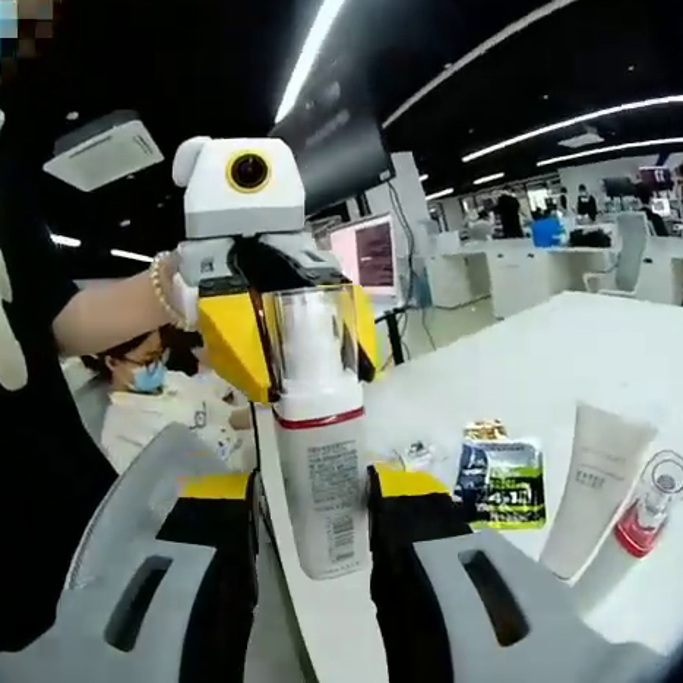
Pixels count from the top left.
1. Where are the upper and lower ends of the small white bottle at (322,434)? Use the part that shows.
(312,288) and (332,578)
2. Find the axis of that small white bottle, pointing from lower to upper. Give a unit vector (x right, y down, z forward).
(-0.07, -1.00, -0.07)
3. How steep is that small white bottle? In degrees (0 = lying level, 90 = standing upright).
74 deg
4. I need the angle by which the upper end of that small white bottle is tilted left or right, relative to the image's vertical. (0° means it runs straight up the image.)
4 deg left
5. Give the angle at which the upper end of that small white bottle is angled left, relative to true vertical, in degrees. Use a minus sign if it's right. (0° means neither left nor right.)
-12
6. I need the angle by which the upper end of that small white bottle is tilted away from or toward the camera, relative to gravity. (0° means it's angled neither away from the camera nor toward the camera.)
10 deg away
